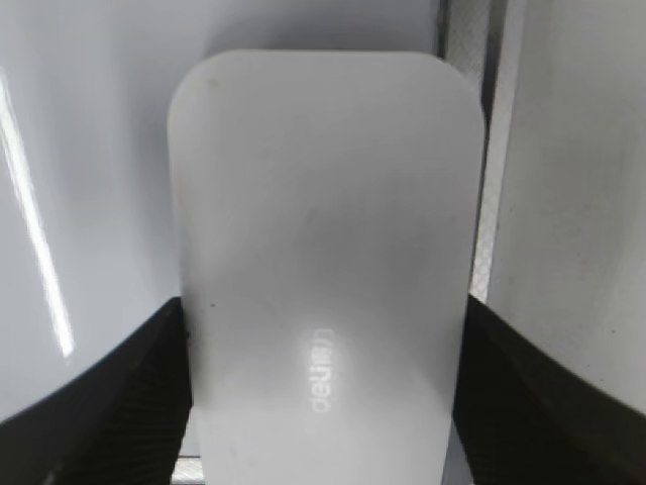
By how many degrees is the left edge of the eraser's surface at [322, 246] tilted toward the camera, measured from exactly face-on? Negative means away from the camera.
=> -1
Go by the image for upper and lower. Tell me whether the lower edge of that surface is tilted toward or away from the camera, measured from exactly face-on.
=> away
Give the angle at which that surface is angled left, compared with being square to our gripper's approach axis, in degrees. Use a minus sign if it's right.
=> 2
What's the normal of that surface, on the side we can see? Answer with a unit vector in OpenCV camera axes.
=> (-0.01, 0.34, -0.94)
